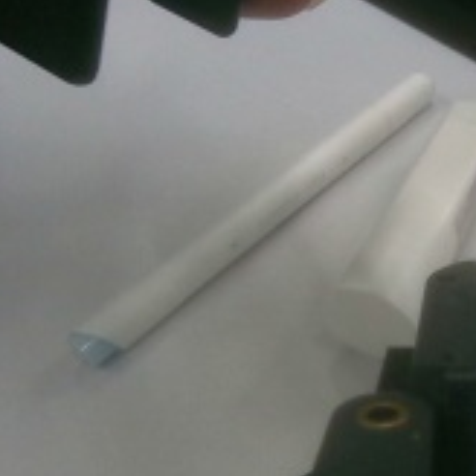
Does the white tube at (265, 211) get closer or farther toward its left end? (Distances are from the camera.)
Closer.
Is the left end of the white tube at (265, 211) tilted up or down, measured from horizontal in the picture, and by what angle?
38° down.
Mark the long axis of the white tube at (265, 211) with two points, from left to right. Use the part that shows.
(82, 357) and (430, 81)
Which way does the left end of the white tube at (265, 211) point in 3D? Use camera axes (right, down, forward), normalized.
[-0.73, 0.62, -0.30]
